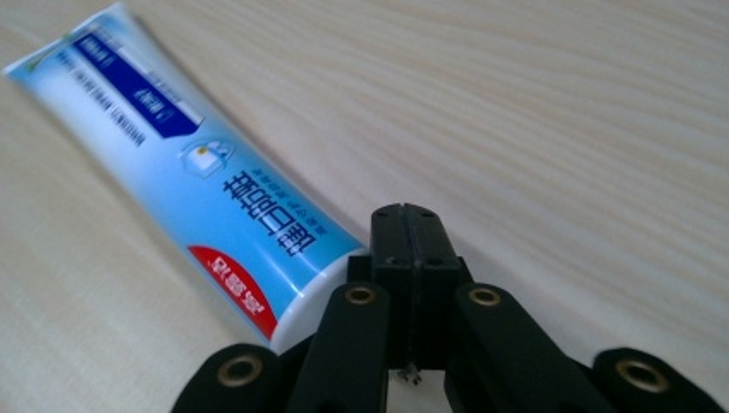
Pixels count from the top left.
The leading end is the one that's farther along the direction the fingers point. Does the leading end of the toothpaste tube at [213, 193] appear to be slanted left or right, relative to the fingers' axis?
left
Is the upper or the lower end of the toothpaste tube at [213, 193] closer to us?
the lower end
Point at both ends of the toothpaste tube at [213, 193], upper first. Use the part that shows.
[59, 36] and [331, 313]
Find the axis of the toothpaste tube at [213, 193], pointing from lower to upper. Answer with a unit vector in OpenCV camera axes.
[-0.72, -0.62, 0.31]
